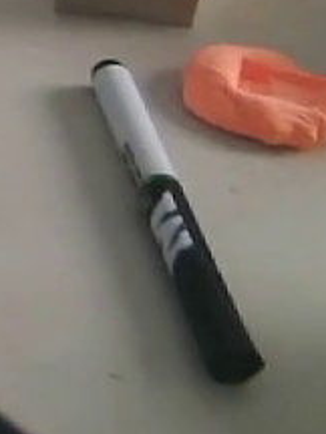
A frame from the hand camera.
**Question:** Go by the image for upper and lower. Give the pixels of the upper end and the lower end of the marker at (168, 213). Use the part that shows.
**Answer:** (103, 60) and (240, 383)

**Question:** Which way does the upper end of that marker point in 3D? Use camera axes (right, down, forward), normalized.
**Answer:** [-0.25, -0.71, 0.66]

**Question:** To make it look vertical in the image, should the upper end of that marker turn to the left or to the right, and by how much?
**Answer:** Turn it 23 degrees right.

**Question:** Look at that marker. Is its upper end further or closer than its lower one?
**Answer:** Further.

